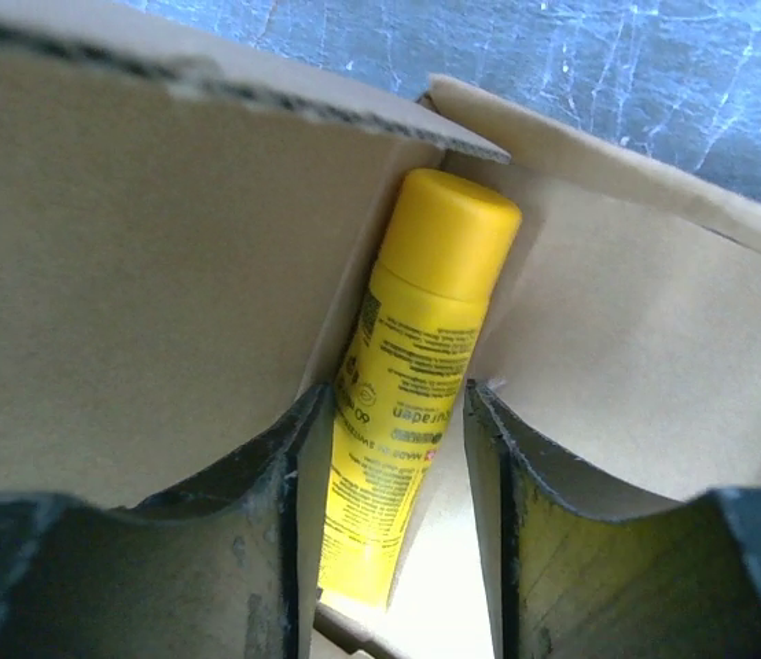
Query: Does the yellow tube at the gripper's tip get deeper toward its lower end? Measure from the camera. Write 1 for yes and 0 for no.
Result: 1
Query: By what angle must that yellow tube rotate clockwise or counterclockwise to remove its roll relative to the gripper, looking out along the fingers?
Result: turn it counterclockwise by 17°
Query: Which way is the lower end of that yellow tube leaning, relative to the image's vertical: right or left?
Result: left
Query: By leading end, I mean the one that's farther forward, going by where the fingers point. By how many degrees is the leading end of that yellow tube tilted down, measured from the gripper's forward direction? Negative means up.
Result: -62
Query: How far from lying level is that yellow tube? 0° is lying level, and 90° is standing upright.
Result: 1°
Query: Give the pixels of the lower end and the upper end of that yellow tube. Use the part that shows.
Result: (341, 597) and (461, 178)
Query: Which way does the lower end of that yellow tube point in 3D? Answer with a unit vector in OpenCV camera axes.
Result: x=-0.23, y=0.90, z=0.37
